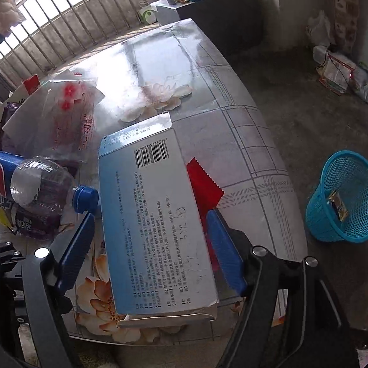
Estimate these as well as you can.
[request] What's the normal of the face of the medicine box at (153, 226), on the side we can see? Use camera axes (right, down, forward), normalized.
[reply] [-0.22, -0.30, -0.93]
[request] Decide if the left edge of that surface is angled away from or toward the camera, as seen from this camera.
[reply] away from the camera
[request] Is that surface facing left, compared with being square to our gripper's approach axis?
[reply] yes
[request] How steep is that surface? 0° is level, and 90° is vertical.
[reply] 7°
